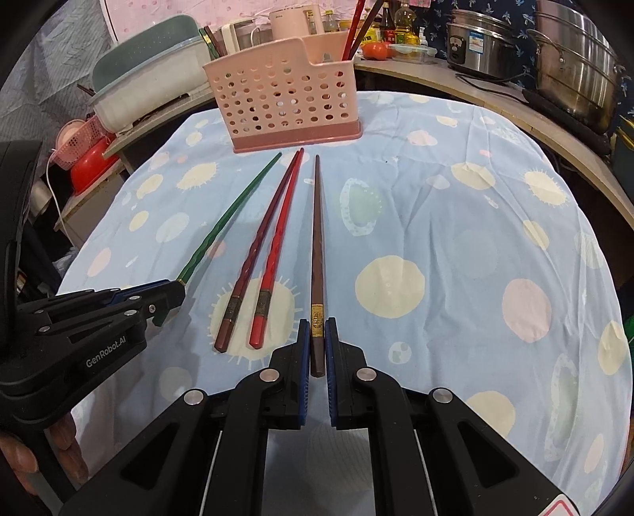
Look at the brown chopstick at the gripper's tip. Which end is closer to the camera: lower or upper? the lower end
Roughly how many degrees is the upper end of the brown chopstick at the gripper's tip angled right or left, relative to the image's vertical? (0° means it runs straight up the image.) 0 degrees
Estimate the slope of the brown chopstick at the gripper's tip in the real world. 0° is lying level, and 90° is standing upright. 10 degrees
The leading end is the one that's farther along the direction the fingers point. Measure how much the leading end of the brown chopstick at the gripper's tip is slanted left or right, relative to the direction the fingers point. 0 degrees
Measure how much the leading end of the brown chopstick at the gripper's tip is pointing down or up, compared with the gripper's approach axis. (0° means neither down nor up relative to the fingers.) 30 degrees up
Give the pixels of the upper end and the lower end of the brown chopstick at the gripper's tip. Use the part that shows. [318, 155] and [317, 378]
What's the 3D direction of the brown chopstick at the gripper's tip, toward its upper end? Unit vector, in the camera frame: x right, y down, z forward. x=0.00, y=-0.68, z=0.73
